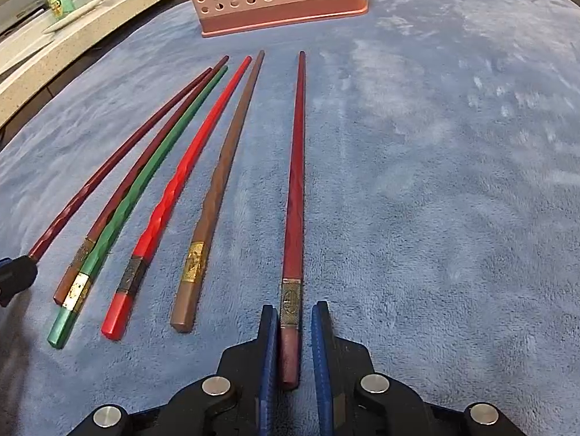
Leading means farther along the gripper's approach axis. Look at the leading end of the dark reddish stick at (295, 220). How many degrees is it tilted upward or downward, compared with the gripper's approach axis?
upward by 37°
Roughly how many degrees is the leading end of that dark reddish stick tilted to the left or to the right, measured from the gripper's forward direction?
to the right by 2°
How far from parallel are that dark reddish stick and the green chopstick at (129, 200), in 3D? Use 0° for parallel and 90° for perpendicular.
12°
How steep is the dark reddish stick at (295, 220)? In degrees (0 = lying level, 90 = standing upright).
1°
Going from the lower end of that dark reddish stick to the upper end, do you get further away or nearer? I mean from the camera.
further away
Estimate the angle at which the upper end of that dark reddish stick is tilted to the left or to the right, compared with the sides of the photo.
to the right by 2°
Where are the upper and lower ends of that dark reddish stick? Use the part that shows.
(302, 51) and (288, 389)
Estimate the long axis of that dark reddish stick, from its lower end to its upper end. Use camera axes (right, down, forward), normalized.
x=0.04, y=-0.76, z=0.65
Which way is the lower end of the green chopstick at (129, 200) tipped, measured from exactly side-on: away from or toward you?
toward me
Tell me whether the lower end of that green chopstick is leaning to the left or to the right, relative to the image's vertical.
to the left
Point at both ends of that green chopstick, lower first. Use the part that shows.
(53, 347) and (227, 65)
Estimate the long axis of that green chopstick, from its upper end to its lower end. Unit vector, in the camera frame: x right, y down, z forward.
x=-0.24, y=0.77, z=-0.60
